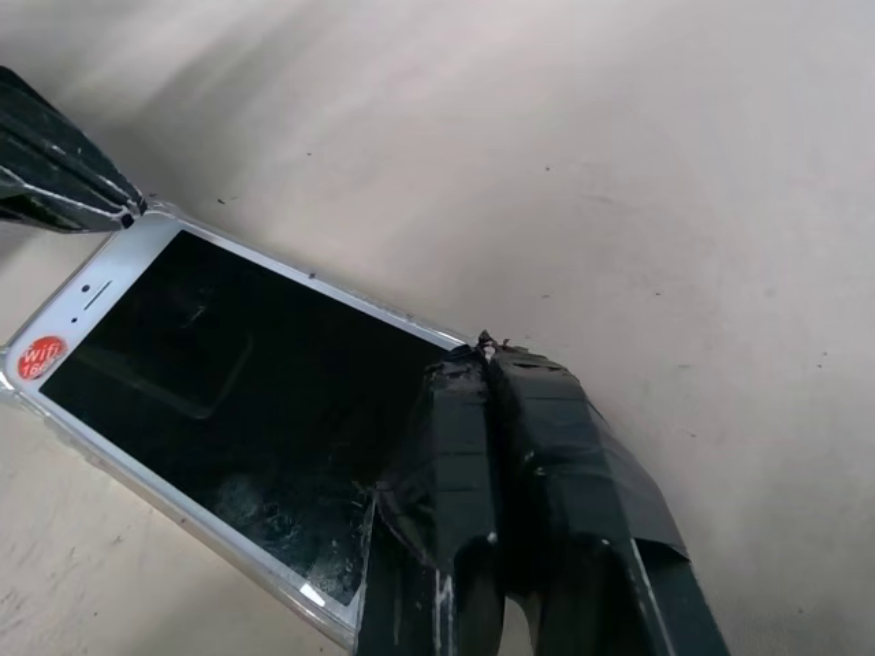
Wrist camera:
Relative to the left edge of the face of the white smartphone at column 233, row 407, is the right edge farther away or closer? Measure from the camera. Closer
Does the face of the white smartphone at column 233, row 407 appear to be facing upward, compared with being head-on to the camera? Yep
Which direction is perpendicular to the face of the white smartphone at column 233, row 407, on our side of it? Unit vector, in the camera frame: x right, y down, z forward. x=-0.15, y=-0.49, z=-0.86
